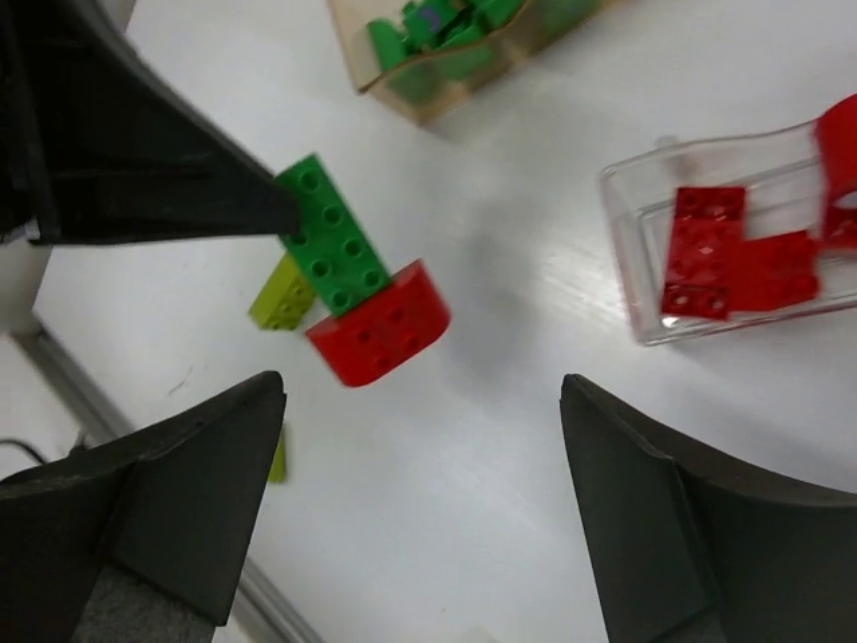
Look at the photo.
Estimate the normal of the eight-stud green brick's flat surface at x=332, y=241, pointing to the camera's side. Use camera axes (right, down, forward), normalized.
x=0.27, y=0.33, z=-0.91
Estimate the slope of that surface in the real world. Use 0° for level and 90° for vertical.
50 deg
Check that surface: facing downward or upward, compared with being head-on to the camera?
Downward
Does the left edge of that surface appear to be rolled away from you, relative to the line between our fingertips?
No
